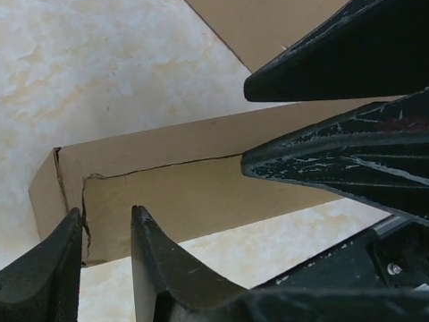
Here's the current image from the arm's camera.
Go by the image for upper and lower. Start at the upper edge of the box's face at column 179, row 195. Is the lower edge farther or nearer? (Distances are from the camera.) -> farther
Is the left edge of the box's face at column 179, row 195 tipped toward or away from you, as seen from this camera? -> toward
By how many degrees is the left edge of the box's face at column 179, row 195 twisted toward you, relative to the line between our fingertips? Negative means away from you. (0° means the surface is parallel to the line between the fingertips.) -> 20
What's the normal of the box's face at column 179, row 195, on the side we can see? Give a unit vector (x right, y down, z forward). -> x=0.53, y=0.53, z=-0.66
